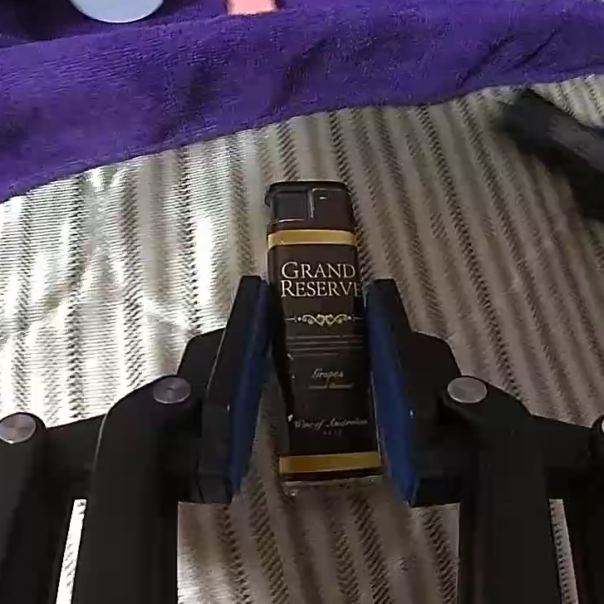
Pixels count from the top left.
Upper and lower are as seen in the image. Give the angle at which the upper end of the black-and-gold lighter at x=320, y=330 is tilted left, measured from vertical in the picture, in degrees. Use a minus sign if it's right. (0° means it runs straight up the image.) 4
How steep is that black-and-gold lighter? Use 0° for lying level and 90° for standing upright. 0°.
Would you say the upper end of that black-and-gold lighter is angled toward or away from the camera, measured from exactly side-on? Away.
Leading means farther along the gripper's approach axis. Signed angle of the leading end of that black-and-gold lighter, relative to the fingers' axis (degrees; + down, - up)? -43
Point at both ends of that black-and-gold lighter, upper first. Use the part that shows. x=310, y=180 and x=331, y=480
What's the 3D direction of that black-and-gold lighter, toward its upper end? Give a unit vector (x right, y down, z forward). [-0.05, -0.96, 0.28]
